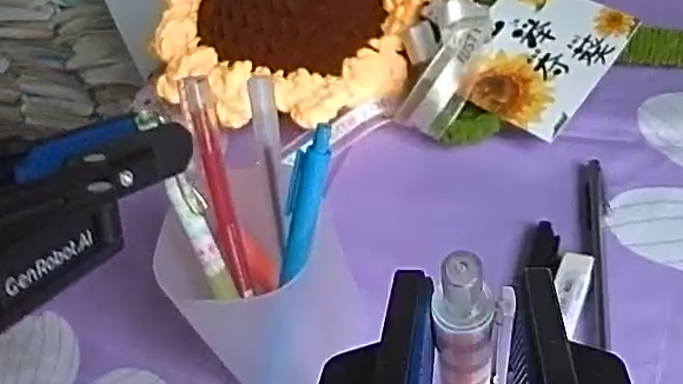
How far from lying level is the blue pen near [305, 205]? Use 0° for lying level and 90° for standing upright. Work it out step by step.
Ends: upper [322, 123]; lower [290, 287]
Axis, lower to upper (right, down, forward): x=0.20, y=-0.94, z=-0.28
Up: x=-0.24, y=-0.64, z=-0.73
Result: 49 deg

